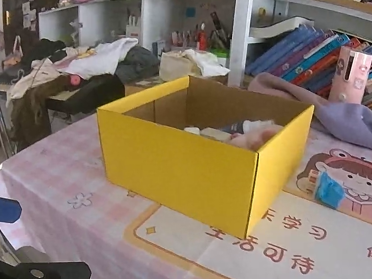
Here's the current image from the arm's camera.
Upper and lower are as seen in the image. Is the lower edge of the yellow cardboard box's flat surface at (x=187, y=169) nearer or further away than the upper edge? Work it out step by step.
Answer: Normal (right, down, forward): x=-0.58, y=0.37, z=-0.73
Result: further away
